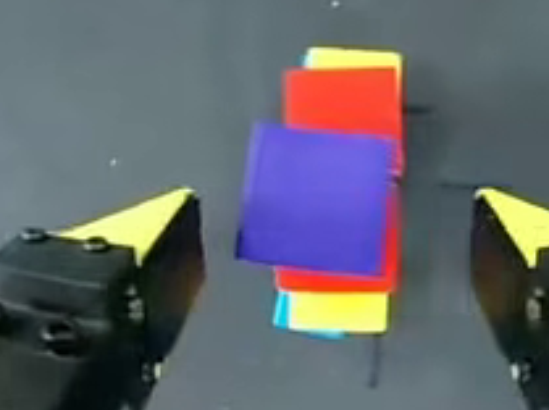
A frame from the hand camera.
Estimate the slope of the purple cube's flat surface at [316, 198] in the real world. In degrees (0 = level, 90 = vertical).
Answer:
1°
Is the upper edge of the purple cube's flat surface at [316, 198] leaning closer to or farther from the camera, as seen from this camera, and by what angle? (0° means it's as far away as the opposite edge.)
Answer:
Farther from the camera by 2°
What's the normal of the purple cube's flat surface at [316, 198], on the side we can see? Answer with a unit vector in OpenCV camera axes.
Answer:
[-0.14, -0.03, -0.99]
